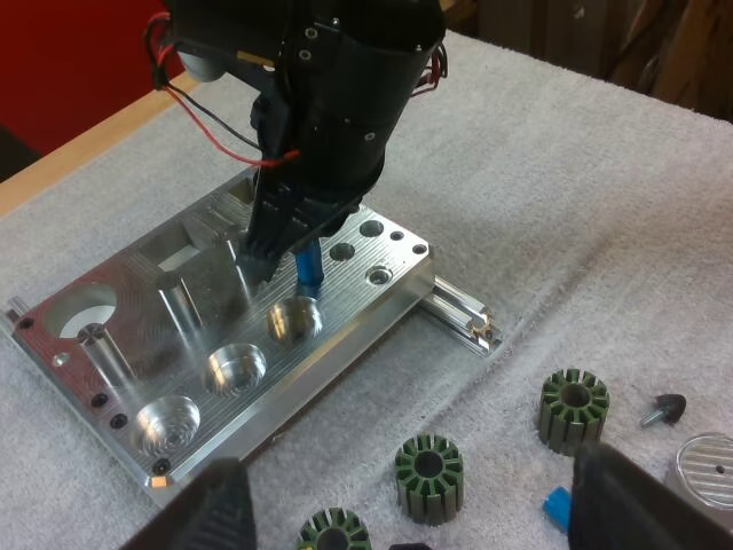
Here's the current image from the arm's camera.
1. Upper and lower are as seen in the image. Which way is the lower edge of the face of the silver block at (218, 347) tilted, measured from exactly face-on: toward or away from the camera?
toward
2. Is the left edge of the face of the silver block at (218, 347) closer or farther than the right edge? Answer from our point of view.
farther
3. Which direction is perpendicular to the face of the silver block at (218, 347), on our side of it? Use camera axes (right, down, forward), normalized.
[-0.10, -0.65, -0.75]
